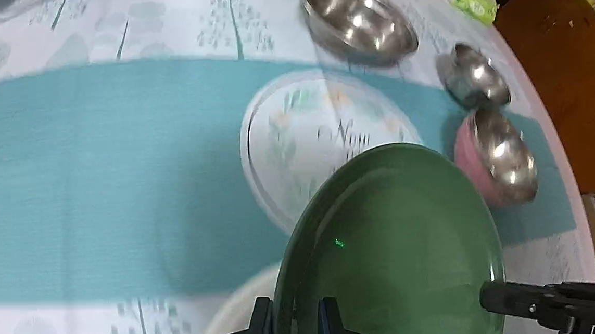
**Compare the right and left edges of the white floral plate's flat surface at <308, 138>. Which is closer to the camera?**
Left.

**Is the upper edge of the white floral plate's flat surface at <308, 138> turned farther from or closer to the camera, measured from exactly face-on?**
Farther.

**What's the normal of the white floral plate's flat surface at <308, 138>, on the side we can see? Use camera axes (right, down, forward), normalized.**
x=0.31, y=-0.45, z=-0.84

